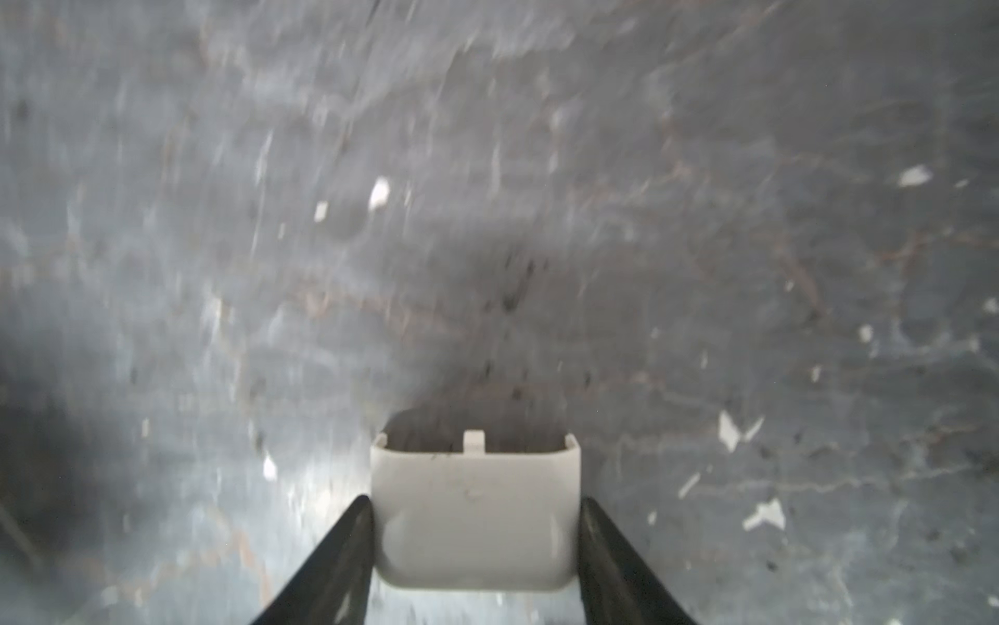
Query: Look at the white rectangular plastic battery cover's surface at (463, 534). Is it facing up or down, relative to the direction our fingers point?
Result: Up.
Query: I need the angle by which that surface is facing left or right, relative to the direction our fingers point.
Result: 1 deg left.
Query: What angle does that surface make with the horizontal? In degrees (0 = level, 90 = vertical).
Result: 8 deg.
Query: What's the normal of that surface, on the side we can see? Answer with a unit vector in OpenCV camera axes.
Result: [0.05, -0.07, -1.00]
